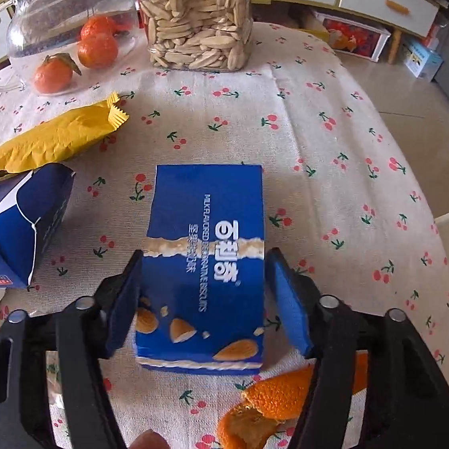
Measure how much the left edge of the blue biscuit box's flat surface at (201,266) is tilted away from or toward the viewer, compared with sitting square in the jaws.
3° away from the viewer.
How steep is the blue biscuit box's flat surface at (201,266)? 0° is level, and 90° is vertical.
3°.
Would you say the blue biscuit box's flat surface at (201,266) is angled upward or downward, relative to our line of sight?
Upward.
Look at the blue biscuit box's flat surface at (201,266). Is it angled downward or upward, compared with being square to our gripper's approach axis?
Upward.
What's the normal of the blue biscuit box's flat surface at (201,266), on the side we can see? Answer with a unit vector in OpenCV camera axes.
(0.02, -0.36, -0.93)
